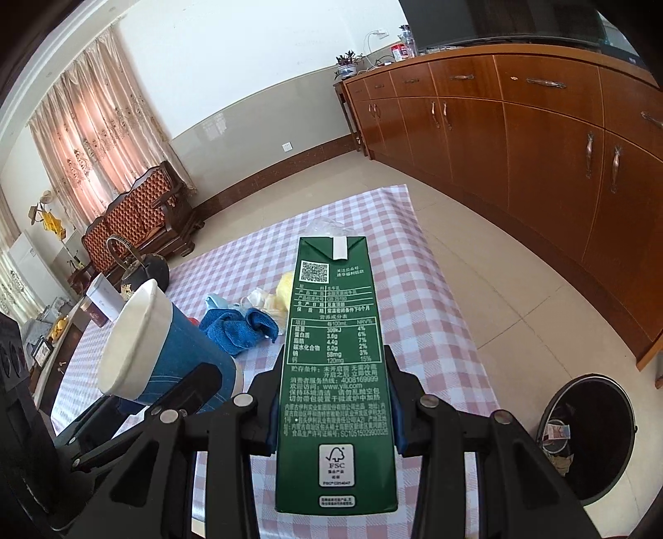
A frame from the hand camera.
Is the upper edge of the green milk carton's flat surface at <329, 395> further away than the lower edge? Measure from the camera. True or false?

True

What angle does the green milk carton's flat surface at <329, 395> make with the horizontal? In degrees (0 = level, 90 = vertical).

16°

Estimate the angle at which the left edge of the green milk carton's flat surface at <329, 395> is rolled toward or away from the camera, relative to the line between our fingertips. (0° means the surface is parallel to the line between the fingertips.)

4° away

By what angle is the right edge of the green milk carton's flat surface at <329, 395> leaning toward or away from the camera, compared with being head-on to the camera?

5° toward

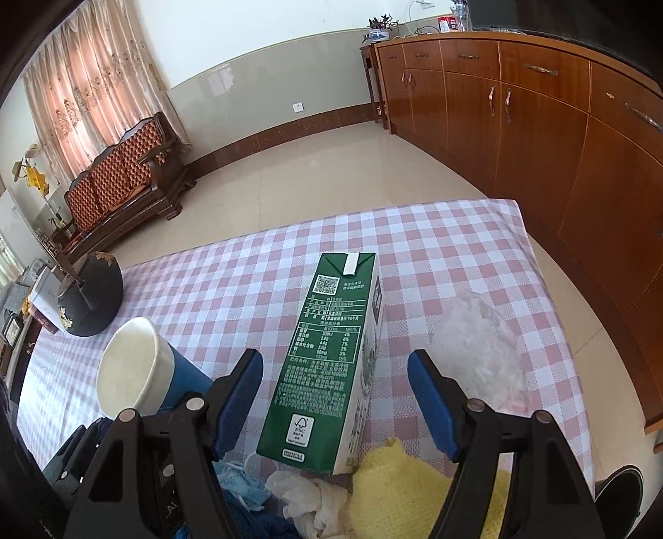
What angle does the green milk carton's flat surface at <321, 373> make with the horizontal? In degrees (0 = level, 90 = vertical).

2°

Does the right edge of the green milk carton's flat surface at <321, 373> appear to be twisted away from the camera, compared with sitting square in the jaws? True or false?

False

